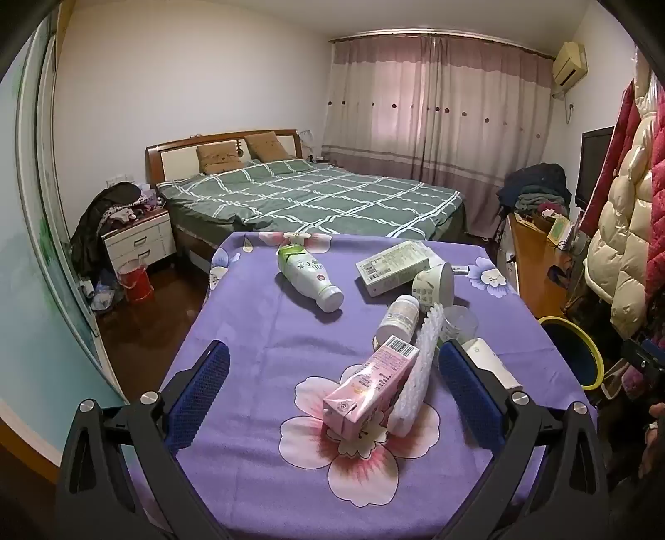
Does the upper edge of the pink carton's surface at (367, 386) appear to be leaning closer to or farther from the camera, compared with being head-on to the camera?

farther from the camera

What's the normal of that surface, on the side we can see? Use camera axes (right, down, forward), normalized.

[0.03, -0.85, -0.52]

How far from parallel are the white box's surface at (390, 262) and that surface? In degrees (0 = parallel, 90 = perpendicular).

22°

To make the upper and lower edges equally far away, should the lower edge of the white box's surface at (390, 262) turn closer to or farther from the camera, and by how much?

turn it 52° farther from the camera

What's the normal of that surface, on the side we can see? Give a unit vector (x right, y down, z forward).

[-0.33, -0.75, -0.57]

